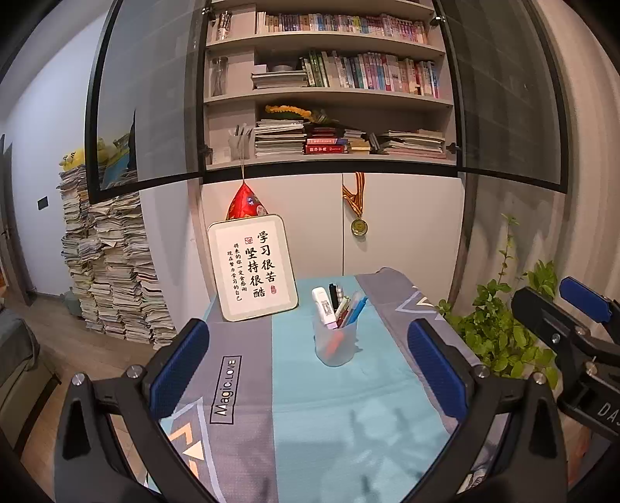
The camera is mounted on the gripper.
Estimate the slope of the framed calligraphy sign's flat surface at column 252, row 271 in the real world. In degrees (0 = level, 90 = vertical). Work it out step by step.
Normal (right, down, forward): [0.31, -0.11, -0.94]
Up: [-0.03, -0.93, -0.36]
Result: 64°
